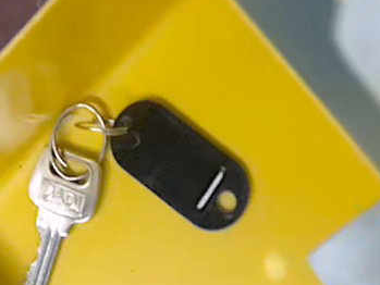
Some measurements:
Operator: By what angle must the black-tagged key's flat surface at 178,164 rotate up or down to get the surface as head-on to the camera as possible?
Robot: turn it 6° down
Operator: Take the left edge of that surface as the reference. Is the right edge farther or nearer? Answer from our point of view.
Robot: nearer
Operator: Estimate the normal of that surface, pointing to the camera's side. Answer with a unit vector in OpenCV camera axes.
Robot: (-0.16, -0.13, -0.98)
